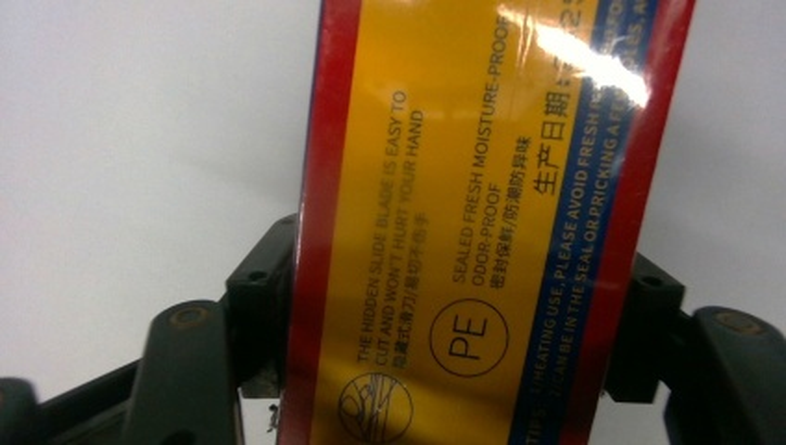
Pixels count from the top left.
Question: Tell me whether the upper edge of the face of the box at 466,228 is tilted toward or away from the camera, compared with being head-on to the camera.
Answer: toward

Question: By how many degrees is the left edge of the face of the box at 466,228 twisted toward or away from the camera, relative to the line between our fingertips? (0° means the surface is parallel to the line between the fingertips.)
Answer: 6 degrees away

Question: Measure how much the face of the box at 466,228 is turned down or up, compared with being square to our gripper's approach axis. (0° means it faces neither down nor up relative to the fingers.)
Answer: 7 degrees up

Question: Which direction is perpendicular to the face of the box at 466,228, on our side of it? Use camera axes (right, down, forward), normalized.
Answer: x=-0.11, y=0.19, z=-0.98

